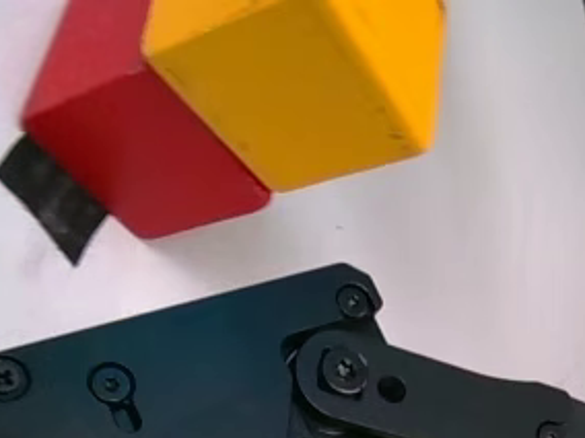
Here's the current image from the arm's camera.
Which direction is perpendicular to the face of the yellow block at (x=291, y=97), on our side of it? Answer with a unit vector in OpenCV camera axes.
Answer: [-0.17, 0.81, -0.56]
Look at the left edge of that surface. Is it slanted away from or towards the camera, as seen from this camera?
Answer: away
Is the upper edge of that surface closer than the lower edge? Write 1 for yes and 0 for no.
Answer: 1
